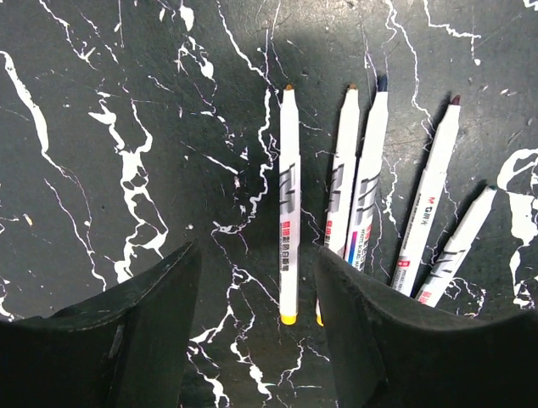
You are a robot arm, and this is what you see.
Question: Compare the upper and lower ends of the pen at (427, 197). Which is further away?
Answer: lower

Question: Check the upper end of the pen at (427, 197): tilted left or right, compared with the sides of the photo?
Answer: right

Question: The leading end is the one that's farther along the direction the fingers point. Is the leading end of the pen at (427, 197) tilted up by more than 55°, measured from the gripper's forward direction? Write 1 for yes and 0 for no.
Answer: 1

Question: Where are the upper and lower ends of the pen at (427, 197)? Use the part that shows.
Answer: (457, 95) and (399, 292)

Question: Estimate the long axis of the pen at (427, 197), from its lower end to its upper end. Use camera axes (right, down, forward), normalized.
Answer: [0.09, -0.92, -0.38]

